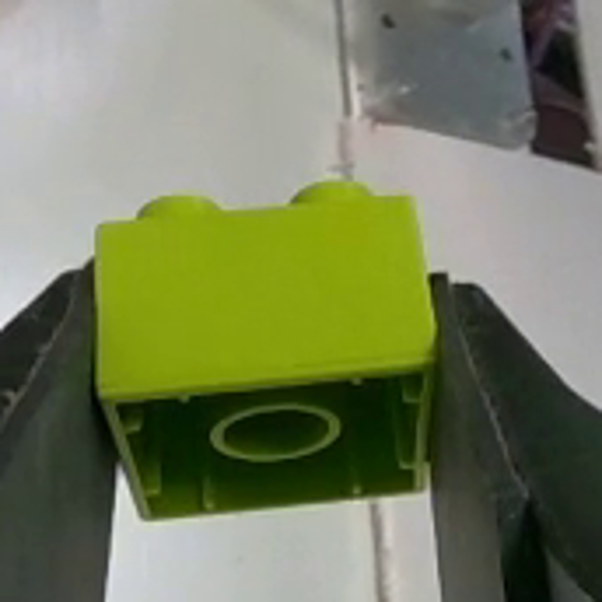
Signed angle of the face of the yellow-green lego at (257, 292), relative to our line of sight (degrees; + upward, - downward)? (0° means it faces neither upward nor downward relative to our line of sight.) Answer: 29
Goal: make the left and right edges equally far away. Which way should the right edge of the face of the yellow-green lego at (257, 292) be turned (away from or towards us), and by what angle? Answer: turn it 4 degrees away from us
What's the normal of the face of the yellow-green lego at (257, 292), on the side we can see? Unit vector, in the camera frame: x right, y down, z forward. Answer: (-0.03, -0.48, -0.88)
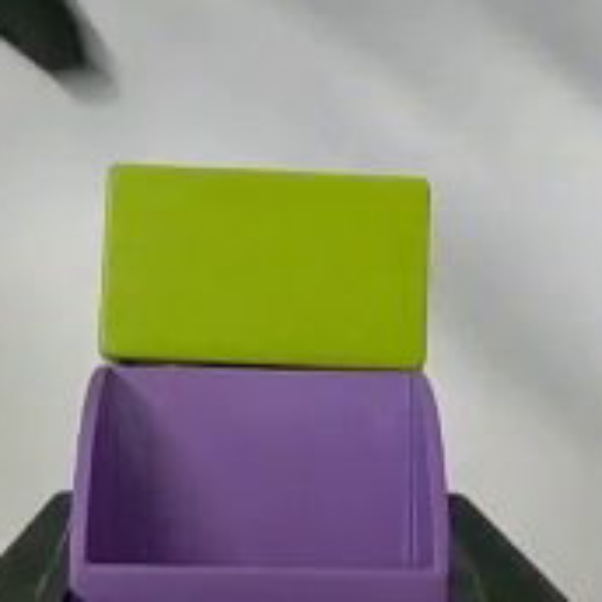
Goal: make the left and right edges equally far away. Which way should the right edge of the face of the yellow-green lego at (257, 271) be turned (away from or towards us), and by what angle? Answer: turn it 2 degrees towards us
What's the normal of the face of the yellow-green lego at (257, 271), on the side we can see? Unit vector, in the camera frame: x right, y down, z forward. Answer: (0.06, -0.21, -0.98)
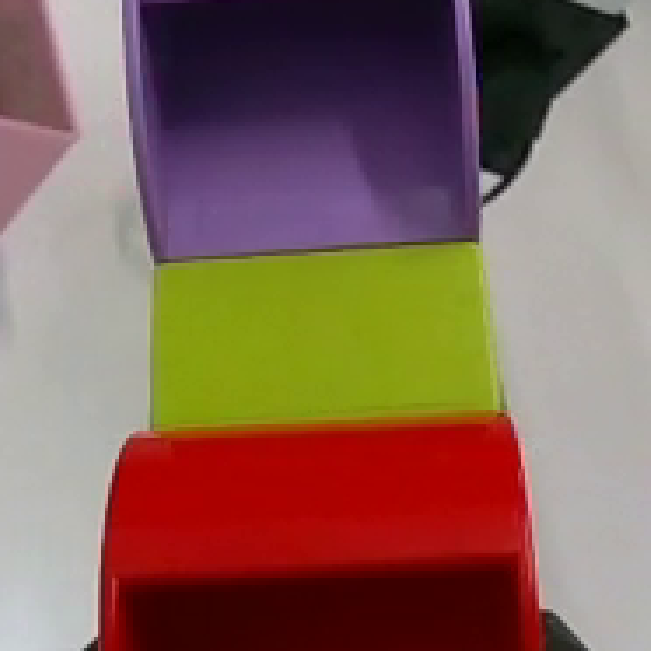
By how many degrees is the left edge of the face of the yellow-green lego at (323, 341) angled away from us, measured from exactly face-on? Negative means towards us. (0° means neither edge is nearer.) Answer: 3
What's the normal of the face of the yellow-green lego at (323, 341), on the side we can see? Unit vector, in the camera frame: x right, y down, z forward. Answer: (-0.05, -0.43, -0.90)
